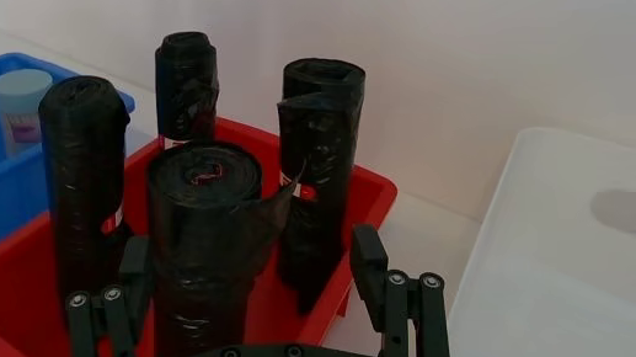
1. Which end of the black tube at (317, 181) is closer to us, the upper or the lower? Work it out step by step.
Ends: upper (328, 59); lower (305, 312)
Axis, lower to upper (right, down, forward): [0.08, -0.81, -0.58]
Result: upper
